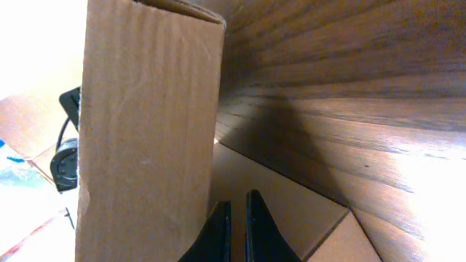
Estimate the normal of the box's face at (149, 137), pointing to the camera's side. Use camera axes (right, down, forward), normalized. x=0.47, y=0.18, z=-0.86
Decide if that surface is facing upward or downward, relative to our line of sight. Down
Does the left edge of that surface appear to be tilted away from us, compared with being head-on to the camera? No
